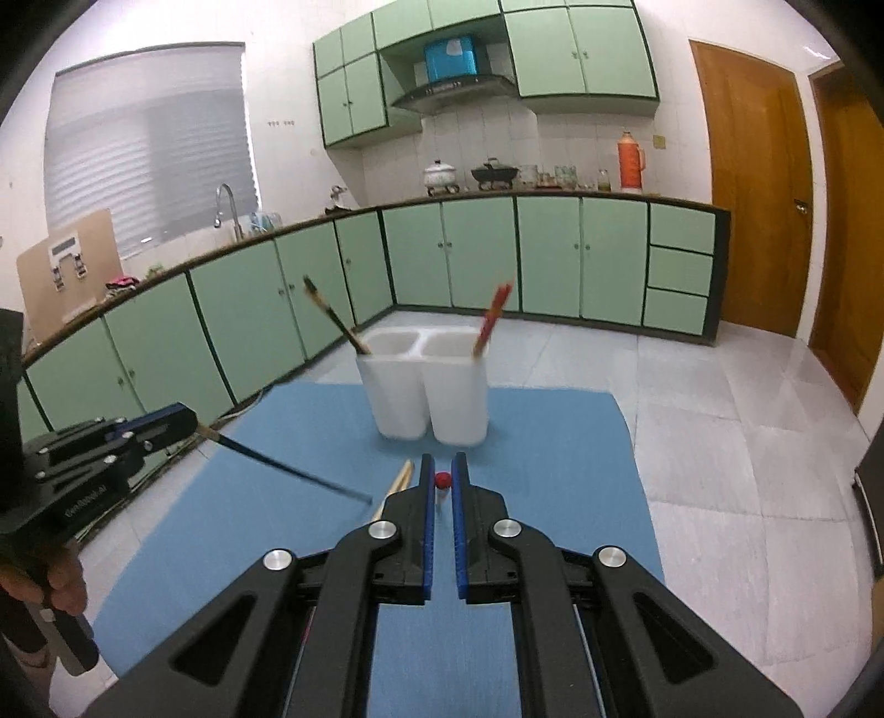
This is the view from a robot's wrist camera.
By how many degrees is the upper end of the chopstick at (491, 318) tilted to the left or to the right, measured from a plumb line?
Right by 21 degrees.

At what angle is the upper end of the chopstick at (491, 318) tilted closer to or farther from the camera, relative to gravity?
Closer by 25 degrees.

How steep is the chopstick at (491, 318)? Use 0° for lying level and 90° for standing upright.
59 degrees.

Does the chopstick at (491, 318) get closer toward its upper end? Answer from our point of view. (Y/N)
Y

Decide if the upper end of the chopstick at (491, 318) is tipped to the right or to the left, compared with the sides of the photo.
Right.

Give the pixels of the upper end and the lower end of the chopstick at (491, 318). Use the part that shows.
(508, 279) and (474, 357)

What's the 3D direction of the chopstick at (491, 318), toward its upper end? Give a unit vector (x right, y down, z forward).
x=0.19, y=-0.58, z=-0.79

